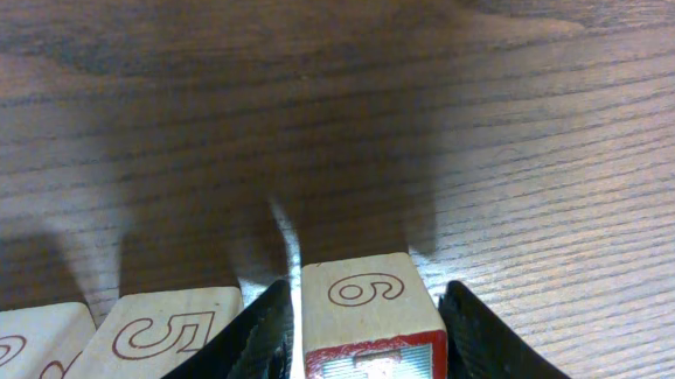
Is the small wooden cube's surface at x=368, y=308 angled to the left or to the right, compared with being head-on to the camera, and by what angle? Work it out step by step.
Normal (right, down, forward): x=-0.09, y=-0.92, z=-0.39
Result: To the left by 5 deg

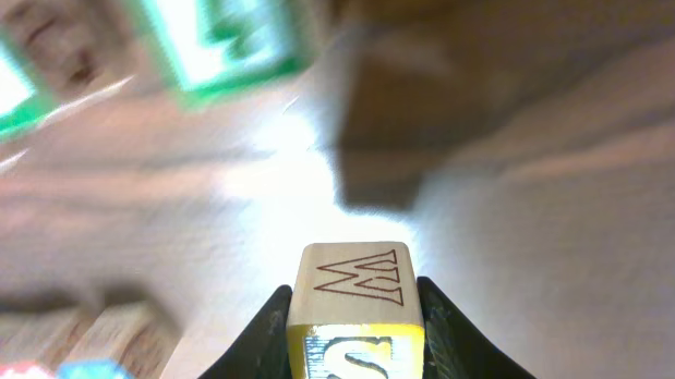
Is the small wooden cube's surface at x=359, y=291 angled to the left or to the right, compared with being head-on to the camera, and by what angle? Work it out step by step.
Normal (right, down, forward): x=-0.04, y=-0.87, z=-0.49
Result: To the left by 1 deg

